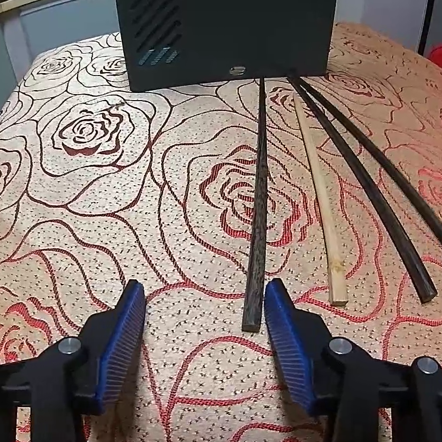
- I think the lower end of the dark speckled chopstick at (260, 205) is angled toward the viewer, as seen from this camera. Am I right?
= yes
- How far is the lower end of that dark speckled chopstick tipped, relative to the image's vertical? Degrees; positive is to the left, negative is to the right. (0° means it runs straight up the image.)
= 2
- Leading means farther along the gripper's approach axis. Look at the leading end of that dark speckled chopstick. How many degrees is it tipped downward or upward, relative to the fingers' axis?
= 32 deg upward
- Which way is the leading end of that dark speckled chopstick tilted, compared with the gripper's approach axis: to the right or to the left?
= to the right
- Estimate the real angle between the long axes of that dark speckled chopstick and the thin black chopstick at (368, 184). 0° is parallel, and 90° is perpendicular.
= 15 deg
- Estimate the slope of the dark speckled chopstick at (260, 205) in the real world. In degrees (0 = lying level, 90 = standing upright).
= 1 deg
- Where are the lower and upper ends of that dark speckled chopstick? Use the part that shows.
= (251, 332) and (262, 78)
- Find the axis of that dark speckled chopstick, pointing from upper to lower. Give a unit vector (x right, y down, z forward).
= [-0.12, 0.74, -0.66]
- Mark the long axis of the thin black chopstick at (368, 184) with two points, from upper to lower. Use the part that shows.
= (289, 78) and (430, 300)
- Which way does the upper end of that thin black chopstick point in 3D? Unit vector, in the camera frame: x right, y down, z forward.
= [-0.14, -0.75, 0.65]
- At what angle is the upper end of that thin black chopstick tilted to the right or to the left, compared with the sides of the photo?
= 32 deg to the left
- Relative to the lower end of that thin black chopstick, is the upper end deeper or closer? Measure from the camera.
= deeper
